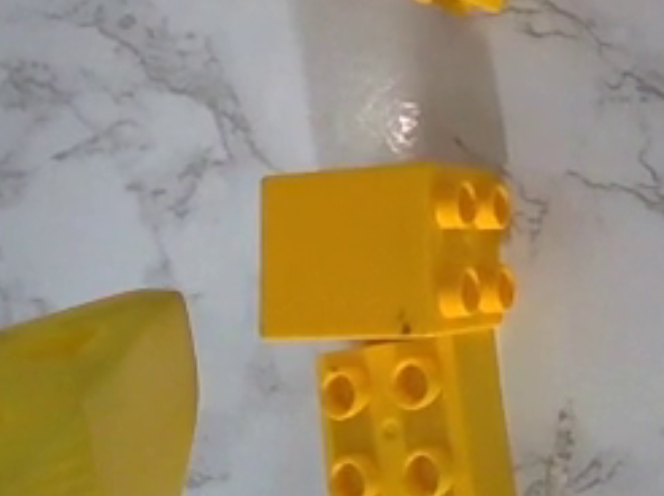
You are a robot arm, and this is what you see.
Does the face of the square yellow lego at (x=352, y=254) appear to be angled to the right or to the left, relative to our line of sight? left
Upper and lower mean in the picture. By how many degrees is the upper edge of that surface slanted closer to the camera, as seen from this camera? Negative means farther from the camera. -1
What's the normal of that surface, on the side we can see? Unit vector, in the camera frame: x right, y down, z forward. [-0.54, -0.02, -0.84]
